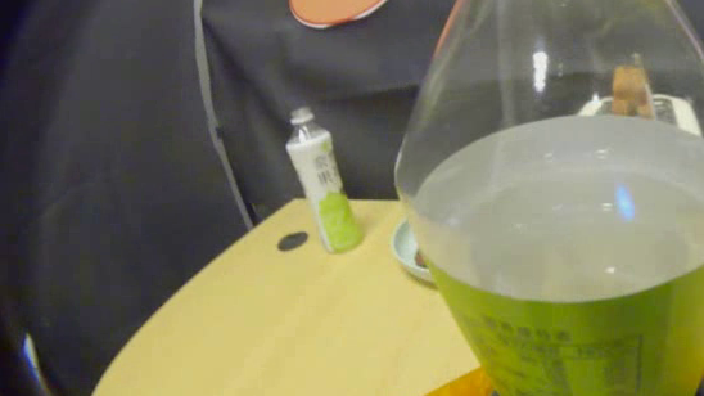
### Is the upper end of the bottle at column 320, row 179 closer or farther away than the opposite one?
Closer

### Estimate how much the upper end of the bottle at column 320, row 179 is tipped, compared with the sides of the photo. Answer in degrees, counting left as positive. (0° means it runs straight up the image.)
18

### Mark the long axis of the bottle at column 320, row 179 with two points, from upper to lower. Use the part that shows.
column 300, row 107 and column 347, row 249

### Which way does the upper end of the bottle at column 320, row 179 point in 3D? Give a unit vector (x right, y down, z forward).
x=-0.30, y=-0.91, z=-0.28

